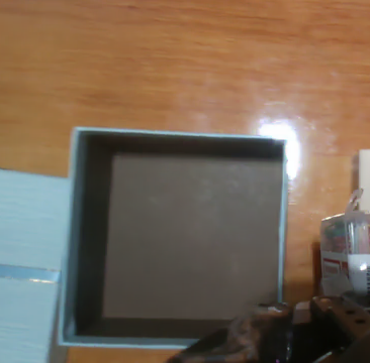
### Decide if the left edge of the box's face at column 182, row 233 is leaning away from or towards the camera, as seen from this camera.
away

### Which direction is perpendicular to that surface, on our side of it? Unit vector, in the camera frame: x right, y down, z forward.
(-0.19, -0.07, -0.98)

